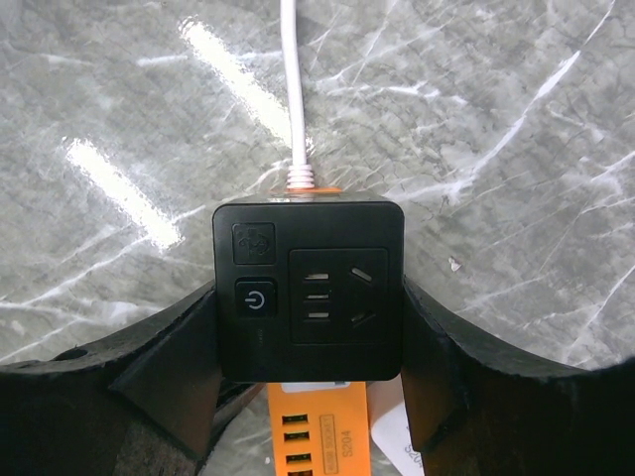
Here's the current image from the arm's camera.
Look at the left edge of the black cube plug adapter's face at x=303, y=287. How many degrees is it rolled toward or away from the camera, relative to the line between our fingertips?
toward by 1 degree
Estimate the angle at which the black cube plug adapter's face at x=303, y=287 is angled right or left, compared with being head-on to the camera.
left by 3 degrees
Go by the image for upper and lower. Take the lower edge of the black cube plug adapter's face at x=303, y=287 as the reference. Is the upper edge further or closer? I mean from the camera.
closer
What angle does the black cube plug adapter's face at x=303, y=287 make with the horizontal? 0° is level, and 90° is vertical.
3 degrees
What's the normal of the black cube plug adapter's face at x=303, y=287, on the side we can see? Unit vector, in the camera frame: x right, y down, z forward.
[-0.02, 0.14, -0.99]
